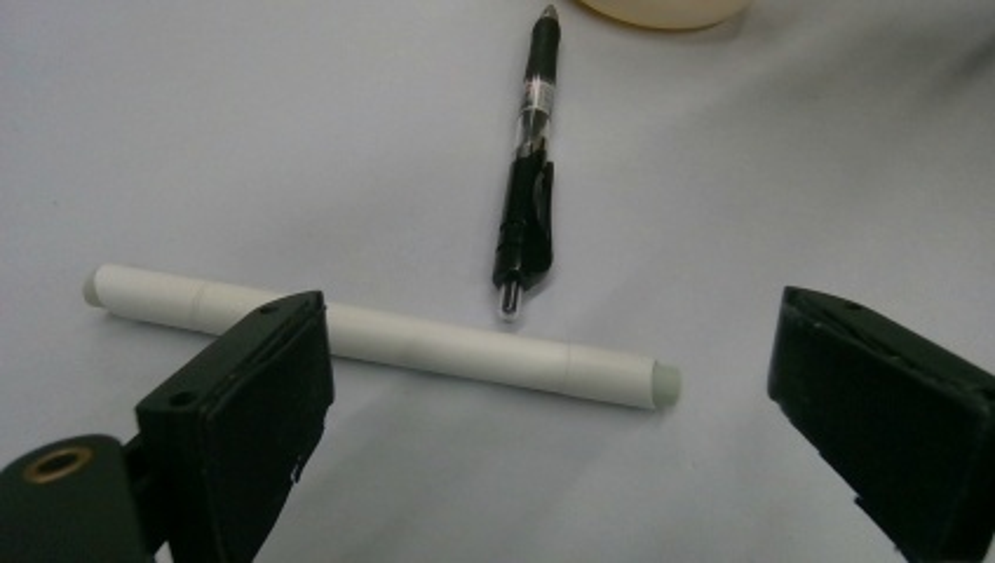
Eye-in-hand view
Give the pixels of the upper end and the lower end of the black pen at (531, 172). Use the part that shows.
(546, 5) and (517, 321)
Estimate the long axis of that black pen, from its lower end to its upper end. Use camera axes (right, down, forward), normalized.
x=0.10, y=-0.85, z=0.51
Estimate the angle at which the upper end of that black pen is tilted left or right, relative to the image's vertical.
5 deg right.
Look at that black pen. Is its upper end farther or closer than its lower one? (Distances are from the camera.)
Farther.
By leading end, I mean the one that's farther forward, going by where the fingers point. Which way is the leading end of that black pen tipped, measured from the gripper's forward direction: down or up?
Up.
